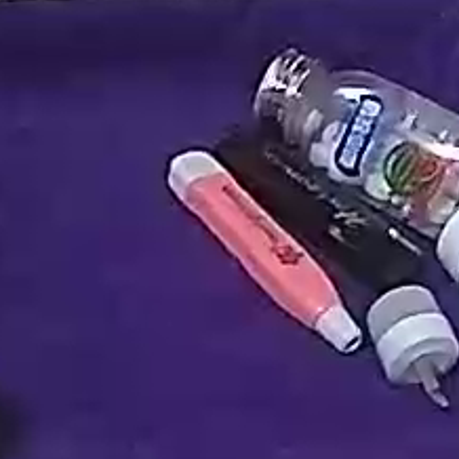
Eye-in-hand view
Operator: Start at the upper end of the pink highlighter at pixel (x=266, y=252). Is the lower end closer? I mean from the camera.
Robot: Yes.
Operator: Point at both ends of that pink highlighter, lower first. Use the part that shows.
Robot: (x=357, y=348) and (x=174, y=158)
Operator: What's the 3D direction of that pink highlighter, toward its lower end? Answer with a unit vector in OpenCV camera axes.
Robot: [0.60, 0.62, -0.52]
